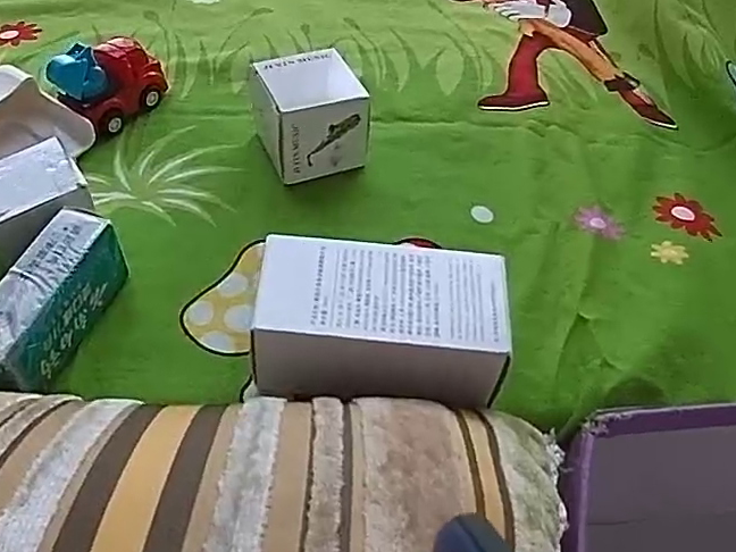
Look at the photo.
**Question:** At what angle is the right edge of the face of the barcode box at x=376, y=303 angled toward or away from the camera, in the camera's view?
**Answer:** 6 degrees away

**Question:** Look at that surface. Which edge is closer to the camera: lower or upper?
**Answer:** Lower

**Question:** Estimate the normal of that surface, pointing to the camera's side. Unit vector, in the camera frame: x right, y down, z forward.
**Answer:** x=0.07, y=-0.63, z=-0.77

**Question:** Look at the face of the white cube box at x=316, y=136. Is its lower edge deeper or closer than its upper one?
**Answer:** Deeper

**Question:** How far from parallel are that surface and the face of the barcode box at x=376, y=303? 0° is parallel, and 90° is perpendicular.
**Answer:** 88 degrees

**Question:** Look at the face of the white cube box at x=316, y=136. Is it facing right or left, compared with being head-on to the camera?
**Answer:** Right

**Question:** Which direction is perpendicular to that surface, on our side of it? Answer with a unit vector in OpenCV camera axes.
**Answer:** x=0.37, y=0.71, z=-0.59

